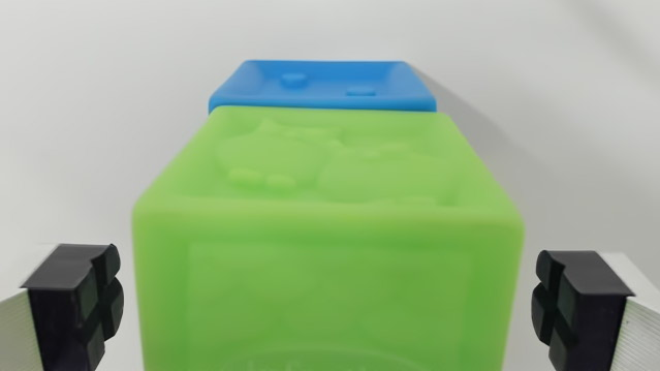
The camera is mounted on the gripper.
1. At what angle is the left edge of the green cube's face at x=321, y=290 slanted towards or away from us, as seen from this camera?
0 degrees
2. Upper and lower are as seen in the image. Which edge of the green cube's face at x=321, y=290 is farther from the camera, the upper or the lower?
lower
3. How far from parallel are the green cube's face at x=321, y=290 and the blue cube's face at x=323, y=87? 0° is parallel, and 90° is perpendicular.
88 degrees
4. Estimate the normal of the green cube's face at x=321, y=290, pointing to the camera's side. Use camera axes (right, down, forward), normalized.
[0.01, 0.37, -0.93]
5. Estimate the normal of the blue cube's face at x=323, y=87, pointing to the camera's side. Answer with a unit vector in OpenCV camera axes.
[0.03, -0.92, -0.40]
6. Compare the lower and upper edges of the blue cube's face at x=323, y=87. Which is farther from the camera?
upper
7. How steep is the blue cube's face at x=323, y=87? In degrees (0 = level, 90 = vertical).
89 degrees
